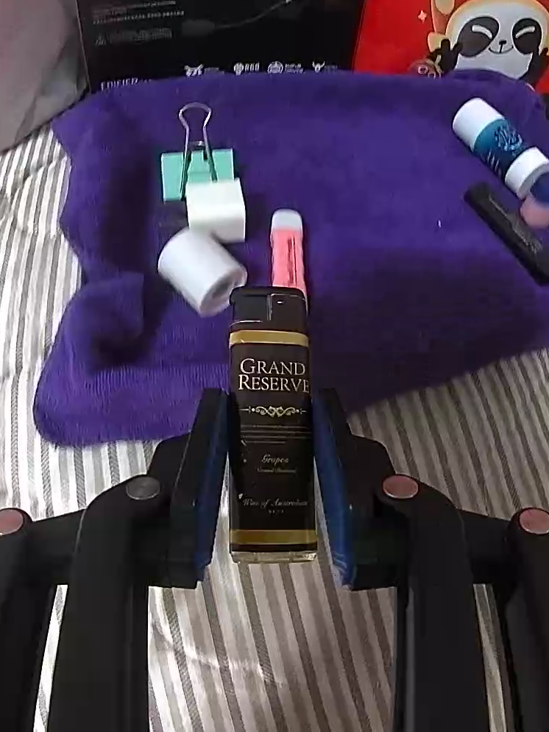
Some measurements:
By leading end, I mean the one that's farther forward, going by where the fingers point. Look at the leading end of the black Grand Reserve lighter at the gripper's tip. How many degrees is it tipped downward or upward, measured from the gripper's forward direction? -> 47° upward.
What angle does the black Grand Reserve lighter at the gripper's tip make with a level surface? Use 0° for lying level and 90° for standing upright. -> 6°.
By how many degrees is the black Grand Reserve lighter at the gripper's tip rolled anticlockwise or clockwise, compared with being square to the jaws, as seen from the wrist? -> 2° anticlockwise.
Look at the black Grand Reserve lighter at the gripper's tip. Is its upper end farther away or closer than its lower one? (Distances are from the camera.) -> Farther away.
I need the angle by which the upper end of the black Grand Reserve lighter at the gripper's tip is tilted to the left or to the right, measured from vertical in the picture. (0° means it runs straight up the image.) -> 2° to the left.
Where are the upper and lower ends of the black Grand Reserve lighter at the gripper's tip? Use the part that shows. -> <267, 287> and <275, 562>
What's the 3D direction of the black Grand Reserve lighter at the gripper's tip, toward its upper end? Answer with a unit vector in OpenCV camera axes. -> (-0.03, -0.95, 0.30)
